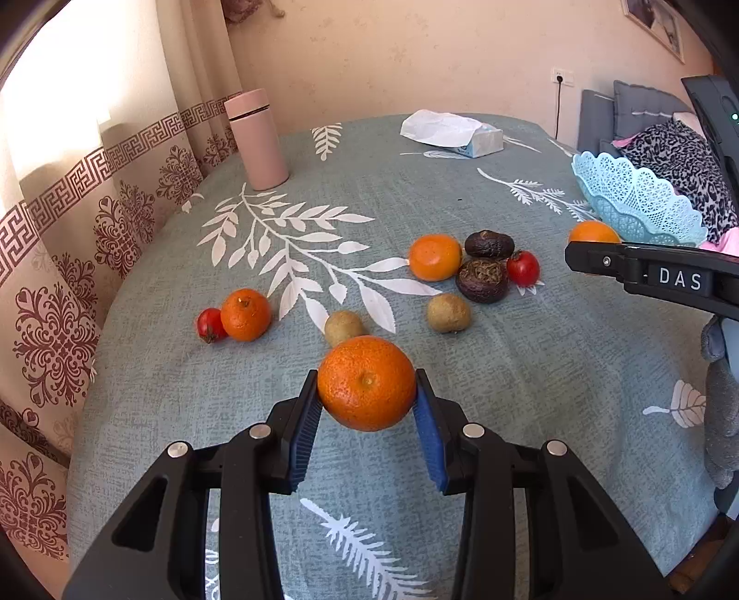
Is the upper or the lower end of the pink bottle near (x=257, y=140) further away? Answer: lower
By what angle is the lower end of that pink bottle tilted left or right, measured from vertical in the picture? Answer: 17 deg right
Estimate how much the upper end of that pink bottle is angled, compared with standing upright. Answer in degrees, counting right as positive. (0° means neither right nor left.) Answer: -1
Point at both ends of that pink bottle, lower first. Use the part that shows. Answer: (x=273, y=187) and (x=243, y=93)
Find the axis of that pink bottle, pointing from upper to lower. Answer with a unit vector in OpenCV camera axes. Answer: x=0.12, y=0.66, z=0.74
